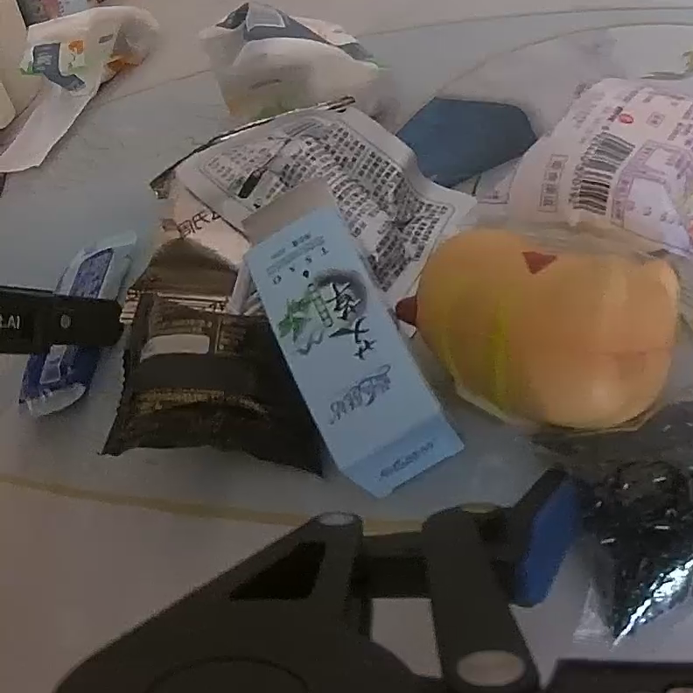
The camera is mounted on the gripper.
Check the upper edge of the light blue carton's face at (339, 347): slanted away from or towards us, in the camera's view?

away

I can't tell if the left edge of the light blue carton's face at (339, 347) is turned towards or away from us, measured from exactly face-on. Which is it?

away

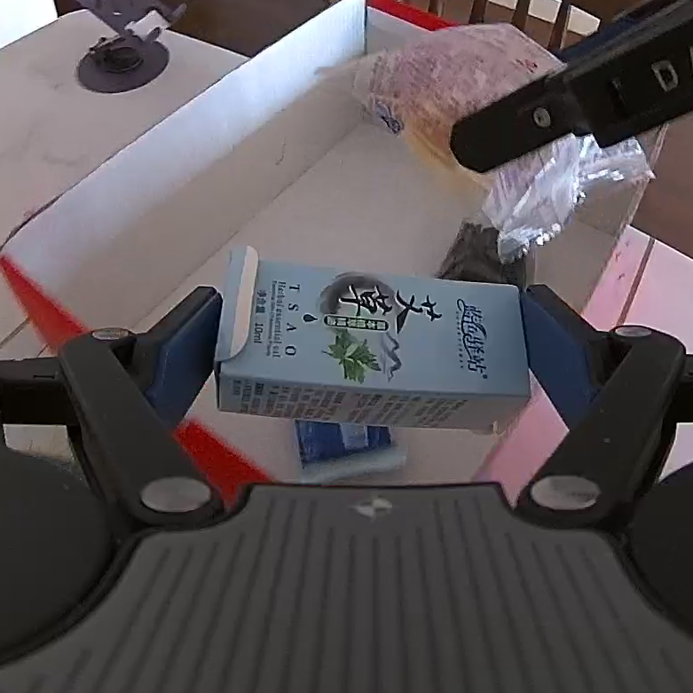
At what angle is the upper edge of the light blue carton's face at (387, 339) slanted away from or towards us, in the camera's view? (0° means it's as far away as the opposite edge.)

26 degrees away

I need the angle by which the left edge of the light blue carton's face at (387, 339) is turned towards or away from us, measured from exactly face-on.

8 degrees towards

